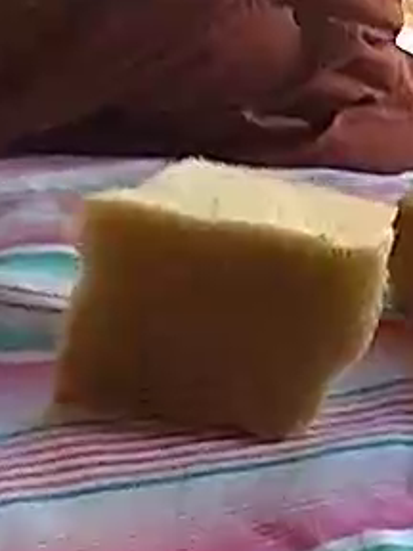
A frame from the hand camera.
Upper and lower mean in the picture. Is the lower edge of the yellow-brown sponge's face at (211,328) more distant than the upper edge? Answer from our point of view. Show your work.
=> Normal (right, down, forward): x=-0.05, y=0.24, z=-0.97
Result: yes
